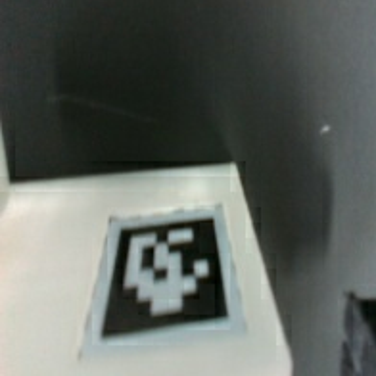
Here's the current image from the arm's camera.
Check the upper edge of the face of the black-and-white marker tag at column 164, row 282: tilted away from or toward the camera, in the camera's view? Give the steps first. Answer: Normal (right, down, forward): (-0.05, -0.89, -0.44)
Result: away
